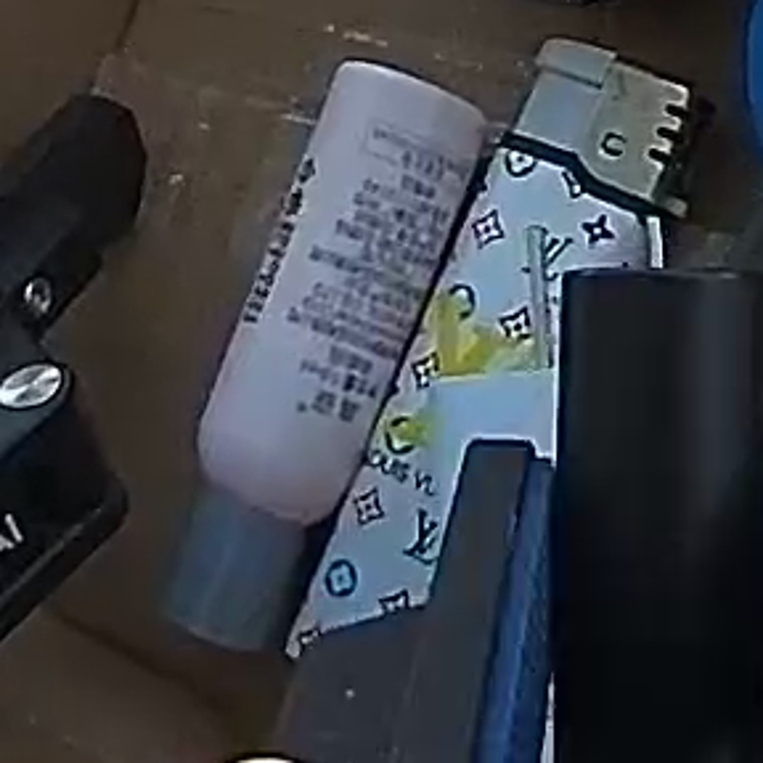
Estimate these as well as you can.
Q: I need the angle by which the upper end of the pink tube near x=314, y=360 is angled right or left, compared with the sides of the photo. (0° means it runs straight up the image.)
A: 20° right
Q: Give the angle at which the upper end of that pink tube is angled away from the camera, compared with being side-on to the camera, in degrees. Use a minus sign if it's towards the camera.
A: -5
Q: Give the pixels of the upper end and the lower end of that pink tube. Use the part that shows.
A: x=421, y=79 and x=212, y=641
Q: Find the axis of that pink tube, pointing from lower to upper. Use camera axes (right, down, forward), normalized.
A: (0.35, -0.93, -0.09)
